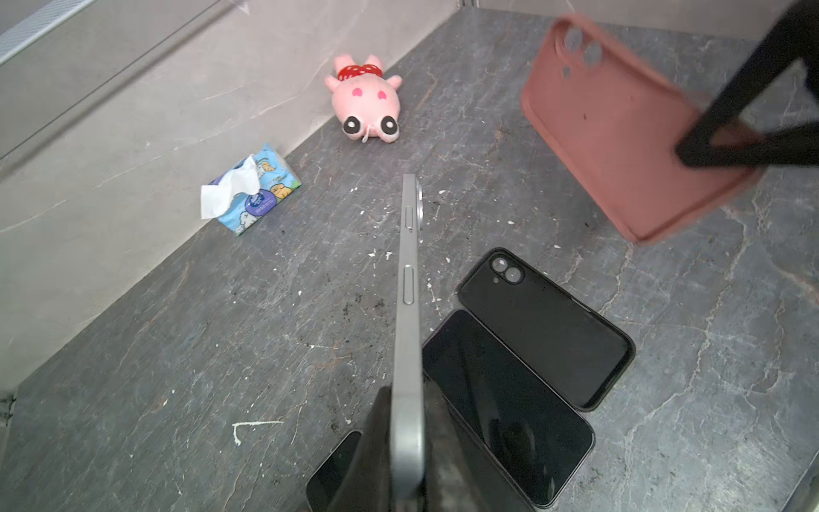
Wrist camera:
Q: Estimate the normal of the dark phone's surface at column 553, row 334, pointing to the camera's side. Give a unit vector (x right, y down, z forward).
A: [-0.30, -0.49, -0.82]
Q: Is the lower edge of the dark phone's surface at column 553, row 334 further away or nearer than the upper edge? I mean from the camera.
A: Nearer
